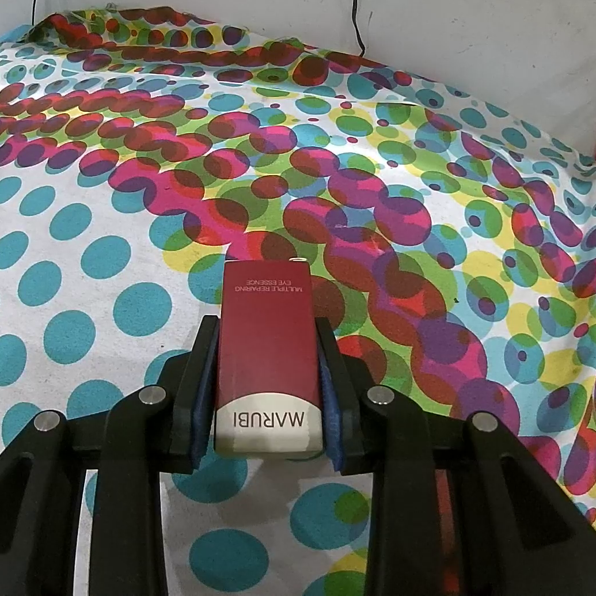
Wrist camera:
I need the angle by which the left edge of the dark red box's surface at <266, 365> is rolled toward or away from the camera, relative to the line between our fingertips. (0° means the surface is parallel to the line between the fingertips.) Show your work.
Normal (right, down, forward): (0.09, -0.48, -0.87)
Line between the fingertips: (1.00, -0.01, 0.10)
Result: 0 deg
